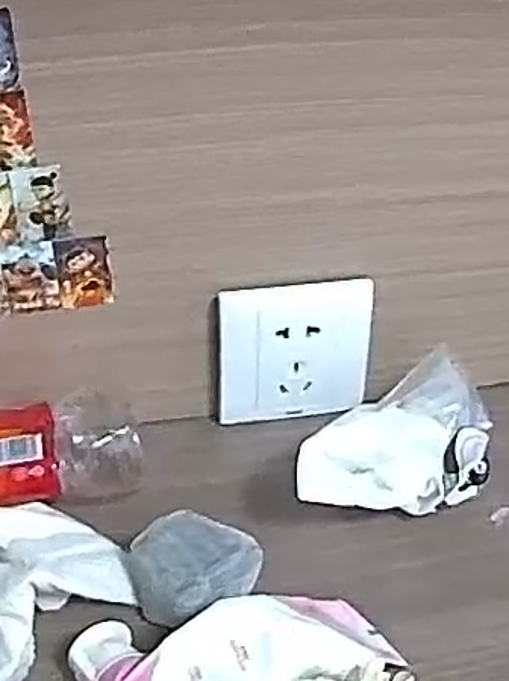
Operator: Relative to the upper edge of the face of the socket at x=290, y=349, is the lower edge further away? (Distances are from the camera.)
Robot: yes
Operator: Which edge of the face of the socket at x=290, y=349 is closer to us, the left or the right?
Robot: the left edge
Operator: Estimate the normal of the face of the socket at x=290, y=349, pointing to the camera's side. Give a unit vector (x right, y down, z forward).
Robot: x=0.19, y=0.52, z=-0.84
